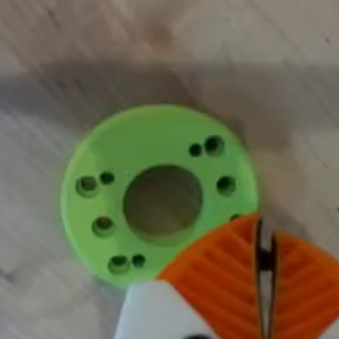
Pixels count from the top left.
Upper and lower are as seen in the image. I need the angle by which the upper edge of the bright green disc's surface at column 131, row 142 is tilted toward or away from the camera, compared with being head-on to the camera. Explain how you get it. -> Normal (right, down, forward): (0.11, 0.15, -0.98)
Result: 6 degrees toward
